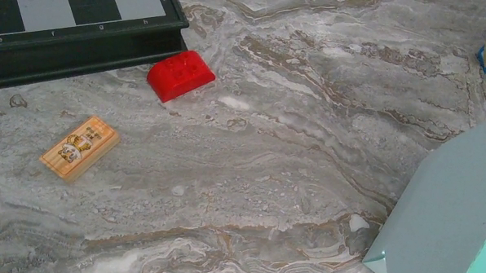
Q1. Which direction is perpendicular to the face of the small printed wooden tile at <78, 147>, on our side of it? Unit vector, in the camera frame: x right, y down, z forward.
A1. x=0.17, y=-0.47, z=-0.86

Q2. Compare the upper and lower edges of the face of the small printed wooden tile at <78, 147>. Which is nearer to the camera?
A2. lower

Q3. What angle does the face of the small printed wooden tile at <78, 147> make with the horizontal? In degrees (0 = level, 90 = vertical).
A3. 2°

